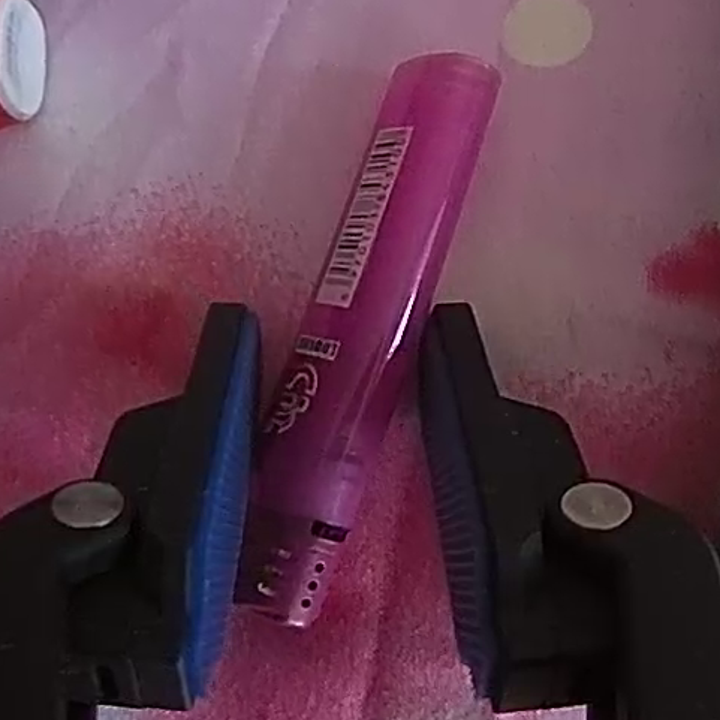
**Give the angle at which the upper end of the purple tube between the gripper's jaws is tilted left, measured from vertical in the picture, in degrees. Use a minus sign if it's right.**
-19

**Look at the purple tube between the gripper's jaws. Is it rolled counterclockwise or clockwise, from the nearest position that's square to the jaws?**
clockwise

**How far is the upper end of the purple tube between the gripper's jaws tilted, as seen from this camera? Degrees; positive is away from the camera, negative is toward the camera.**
7

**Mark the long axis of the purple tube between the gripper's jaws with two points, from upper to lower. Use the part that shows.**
x=454, y=51 and x=255, y=614

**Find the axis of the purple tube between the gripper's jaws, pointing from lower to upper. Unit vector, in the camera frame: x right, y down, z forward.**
(0.33, -0.94, 0.09)

